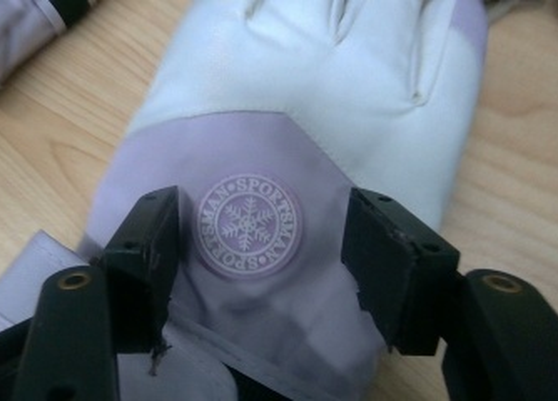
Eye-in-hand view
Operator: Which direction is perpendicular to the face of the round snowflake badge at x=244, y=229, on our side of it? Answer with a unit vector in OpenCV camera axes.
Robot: [0.06, -0.21, -0.97]
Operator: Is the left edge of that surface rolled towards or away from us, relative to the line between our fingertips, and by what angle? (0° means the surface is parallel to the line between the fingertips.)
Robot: away by 5 degrees
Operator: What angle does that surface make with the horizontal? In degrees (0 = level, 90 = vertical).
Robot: 7 degrees
